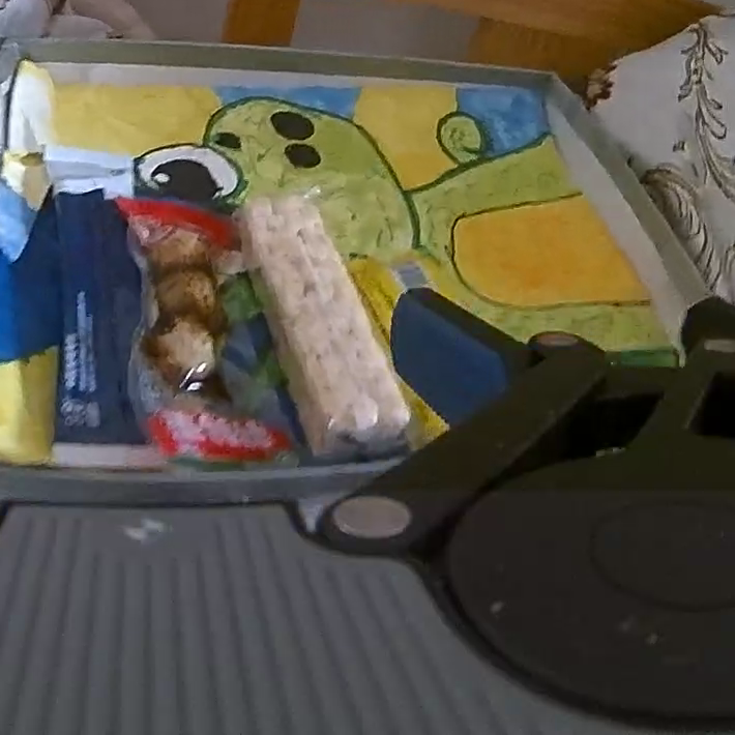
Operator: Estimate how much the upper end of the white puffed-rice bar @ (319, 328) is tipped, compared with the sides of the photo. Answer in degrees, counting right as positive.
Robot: -20
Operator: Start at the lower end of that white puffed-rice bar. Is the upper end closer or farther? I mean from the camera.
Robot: farther
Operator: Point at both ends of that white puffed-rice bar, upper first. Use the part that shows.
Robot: (268, 191) and (368, 465)
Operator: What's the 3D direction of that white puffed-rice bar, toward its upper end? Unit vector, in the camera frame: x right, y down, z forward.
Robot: (-0.33, -0.82, 0.46)
